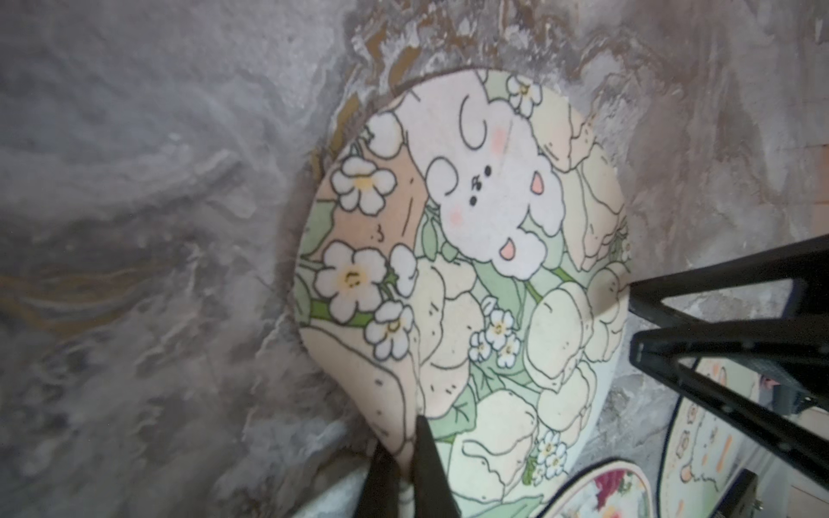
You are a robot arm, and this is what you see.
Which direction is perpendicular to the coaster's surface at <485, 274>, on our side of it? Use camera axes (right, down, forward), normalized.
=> [0.48, 0.12, -0.87]
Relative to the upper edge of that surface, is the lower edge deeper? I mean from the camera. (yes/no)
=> yes
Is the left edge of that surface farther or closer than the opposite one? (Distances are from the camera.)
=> closer
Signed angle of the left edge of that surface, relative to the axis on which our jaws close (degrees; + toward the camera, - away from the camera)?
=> 27
